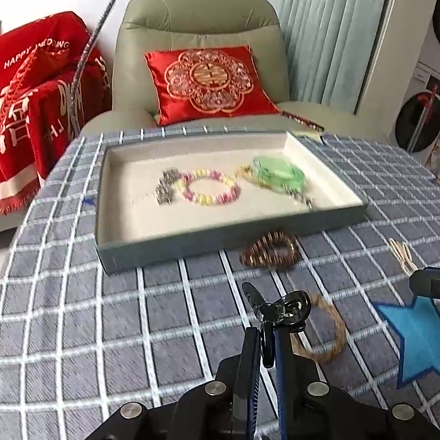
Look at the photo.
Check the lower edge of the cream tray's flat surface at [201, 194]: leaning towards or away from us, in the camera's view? Towards
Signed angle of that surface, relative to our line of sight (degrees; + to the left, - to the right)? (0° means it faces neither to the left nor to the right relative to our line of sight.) -1
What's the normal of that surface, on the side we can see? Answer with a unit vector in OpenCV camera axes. x=0.05, y=-0.77, z=-0.63
